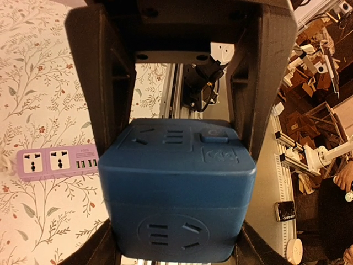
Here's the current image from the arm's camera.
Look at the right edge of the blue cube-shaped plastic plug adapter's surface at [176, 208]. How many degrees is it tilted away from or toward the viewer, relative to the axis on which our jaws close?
Toward the viewer by 4°
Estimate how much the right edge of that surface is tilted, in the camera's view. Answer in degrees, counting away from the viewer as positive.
-5
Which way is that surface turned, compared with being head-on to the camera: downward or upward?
Downward
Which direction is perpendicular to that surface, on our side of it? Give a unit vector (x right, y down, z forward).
(-0.06, 0.35, -0.94)
